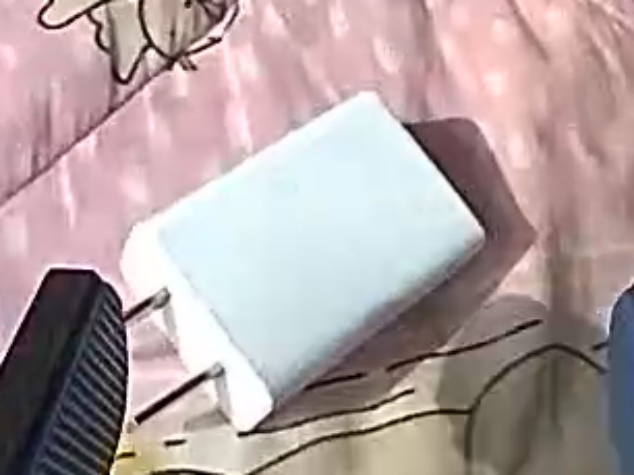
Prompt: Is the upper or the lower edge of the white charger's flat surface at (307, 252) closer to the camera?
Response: lower

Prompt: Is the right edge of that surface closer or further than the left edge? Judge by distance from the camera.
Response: further

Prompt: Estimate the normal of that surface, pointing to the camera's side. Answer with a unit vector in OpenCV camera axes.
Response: (0.27, -0.36, -0.89)

